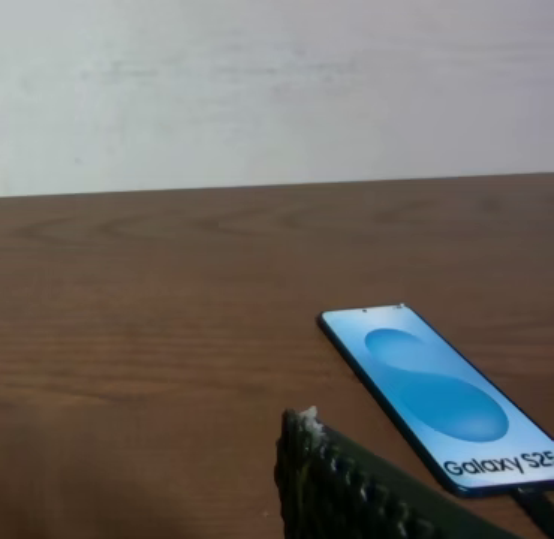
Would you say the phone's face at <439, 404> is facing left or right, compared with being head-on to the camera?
Right.

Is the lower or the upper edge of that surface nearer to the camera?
The lower edge.

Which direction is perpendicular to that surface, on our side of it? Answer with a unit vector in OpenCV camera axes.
(0.13, -0.84, -0.53)

